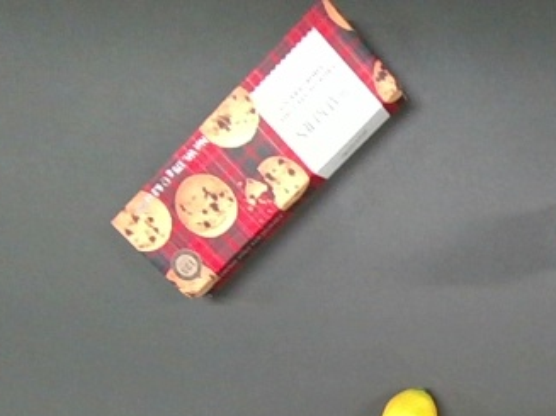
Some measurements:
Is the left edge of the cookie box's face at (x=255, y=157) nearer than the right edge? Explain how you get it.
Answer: Normal (right, down, forward): x=-0.30, y=-0.04, z=-0.95
Result: No
